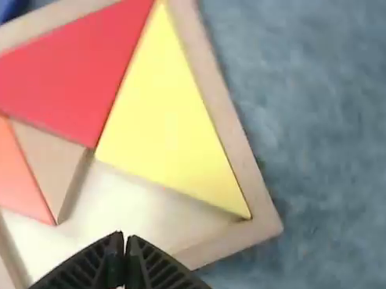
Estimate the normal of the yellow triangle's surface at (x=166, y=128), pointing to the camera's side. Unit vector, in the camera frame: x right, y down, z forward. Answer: x=0.13, y=-0.08, z=-0.99
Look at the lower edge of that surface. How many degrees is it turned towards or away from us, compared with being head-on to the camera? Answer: 7 degrees towards us.
